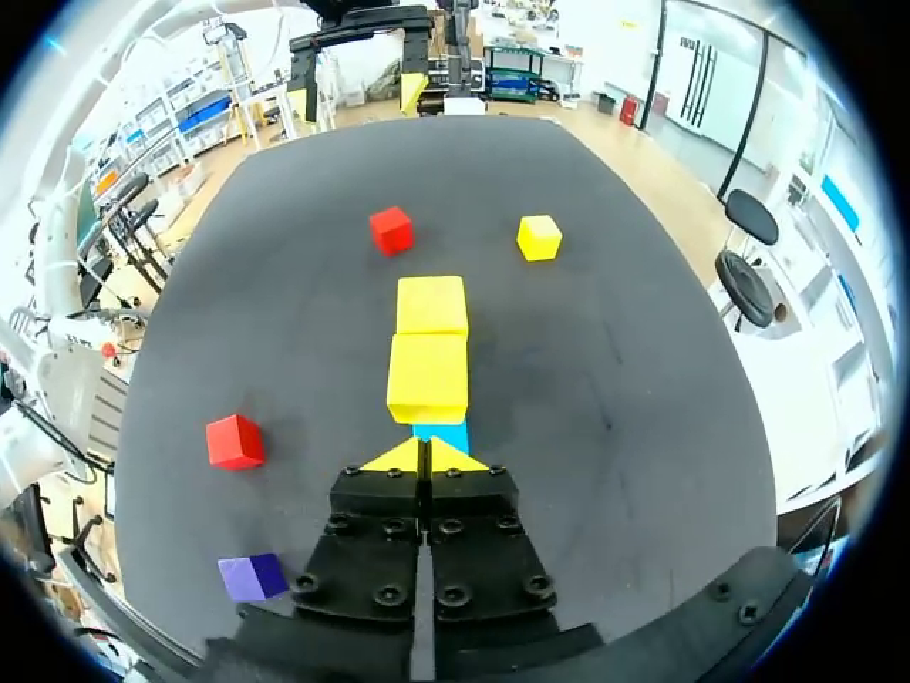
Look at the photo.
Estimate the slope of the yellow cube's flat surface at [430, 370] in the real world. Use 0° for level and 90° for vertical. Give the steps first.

Normal (right, down, forward): x=0.04, y=-0.50, z=-0.87
Up: x=0.03, y=-0.49, z=-0.87
Result: 1°

